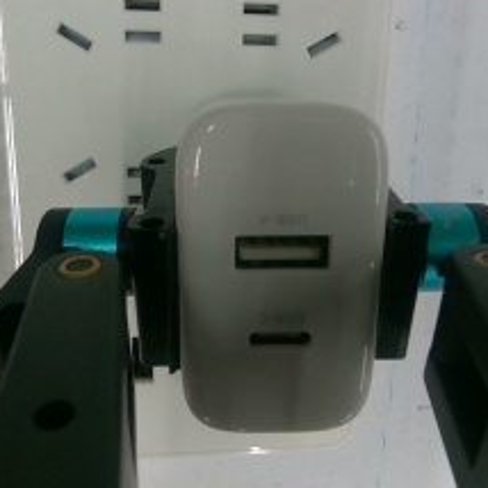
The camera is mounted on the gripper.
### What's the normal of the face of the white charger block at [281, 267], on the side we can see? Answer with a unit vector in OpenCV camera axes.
x=0.06, y=0.28, z=-0.96

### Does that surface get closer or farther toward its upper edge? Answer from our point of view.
Closer

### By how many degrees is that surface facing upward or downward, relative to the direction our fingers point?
5° upward

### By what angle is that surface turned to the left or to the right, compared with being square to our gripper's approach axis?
1° to the right

